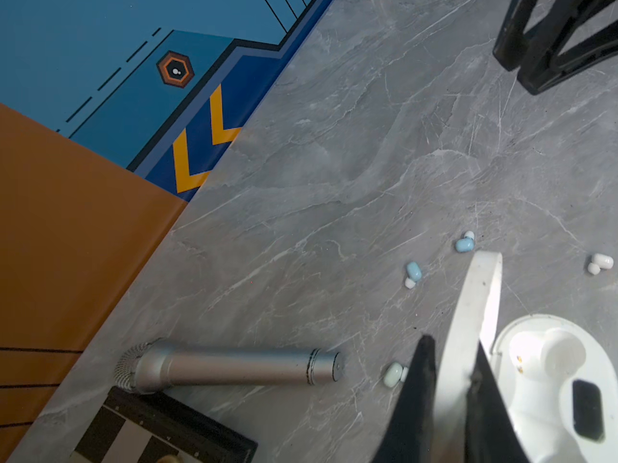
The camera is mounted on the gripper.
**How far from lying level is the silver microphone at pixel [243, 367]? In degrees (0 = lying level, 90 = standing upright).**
3°.

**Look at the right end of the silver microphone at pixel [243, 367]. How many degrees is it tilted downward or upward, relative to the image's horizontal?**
1° downward.

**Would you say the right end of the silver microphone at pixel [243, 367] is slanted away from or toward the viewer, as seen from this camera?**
Toward the viewer.

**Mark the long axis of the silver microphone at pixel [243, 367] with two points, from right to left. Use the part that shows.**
[342, 368] and [116, 365]

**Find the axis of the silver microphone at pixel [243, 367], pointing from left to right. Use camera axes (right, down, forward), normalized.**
(0.89, 0.02, -0.46)

